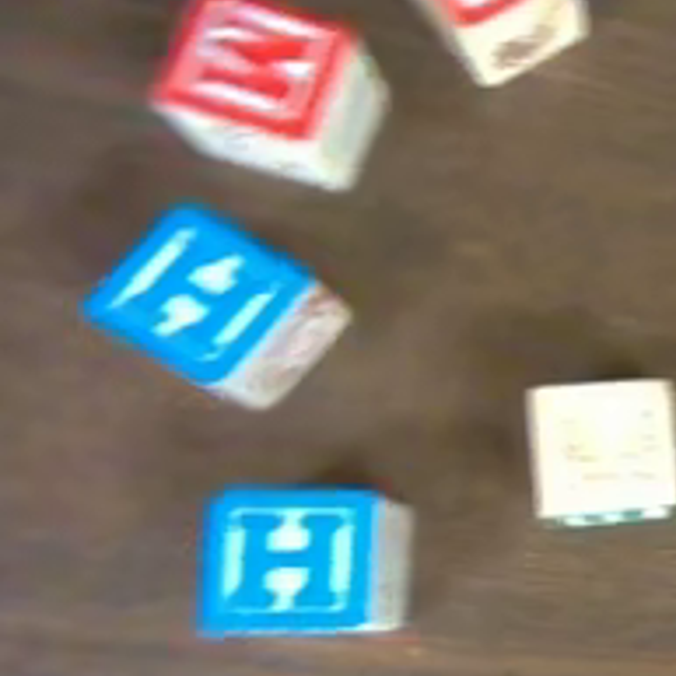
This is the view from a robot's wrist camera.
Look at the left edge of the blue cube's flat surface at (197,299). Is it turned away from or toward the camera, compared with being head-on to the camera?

away from the camera

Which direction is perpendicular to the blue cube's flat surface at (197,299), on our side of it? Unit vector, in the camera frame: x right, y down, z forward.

(-0.25, -0.24, -0.94)

